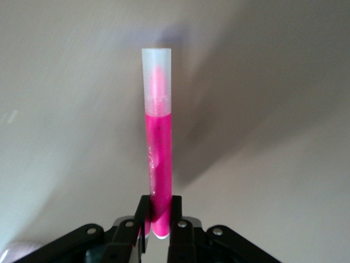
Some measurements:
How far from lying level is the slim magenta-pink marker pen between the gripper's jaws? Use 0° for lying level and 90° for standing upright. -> 12°
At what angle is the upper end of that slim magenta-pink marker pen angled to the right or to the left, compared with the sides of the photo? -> 2° to the left
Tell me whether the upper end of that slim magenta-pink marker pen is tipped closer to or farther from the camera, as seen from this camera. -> closer to the camera
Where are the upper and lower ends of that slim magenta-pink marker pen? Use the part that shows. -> (156, 48) and (162, 238)
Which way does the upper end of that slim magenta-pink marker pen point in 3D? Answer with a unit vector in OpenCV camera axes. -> (0.00, -0.94, -0.33)
